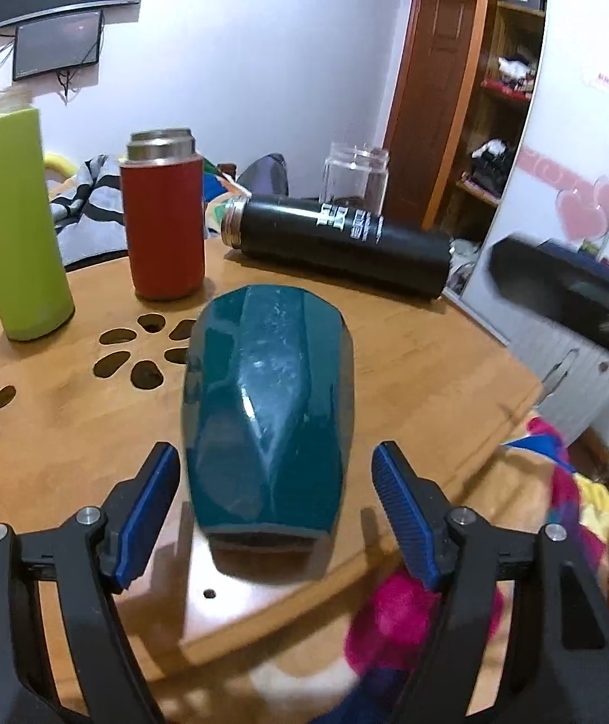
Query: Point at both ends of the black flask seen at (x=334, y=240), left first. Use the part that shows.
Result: (x=219, y=216) and (x=447, y=275)
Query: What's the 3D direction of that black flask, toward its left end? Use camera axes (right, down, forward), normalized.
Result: x=-0.96, y=-0.28, z=0.05
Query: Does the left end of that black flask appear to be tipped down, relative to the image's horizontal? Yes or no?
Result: No.
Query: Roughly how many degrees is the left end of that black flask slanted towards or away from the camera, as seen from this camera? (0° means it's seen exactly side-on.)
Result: Away by 3°.
